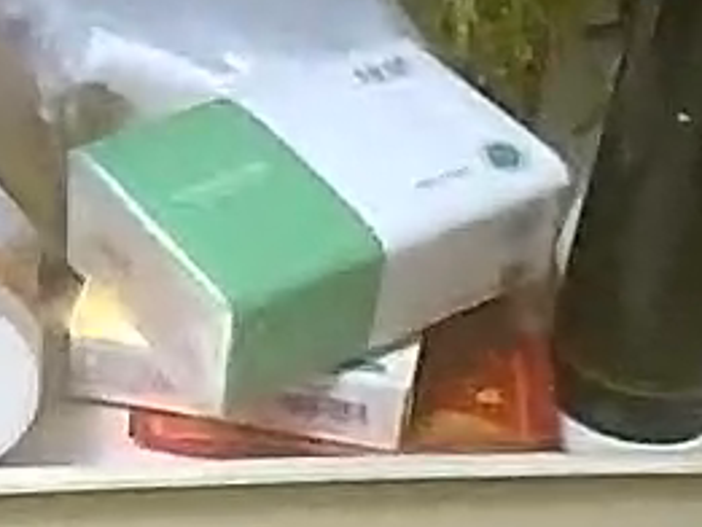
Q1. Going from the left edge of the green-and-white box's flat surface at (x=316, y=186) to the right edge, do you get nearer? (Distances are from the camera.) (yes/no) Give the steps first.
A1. Normal (right, down, forward): [0.13, -0.74, -0.66]
Result: No.

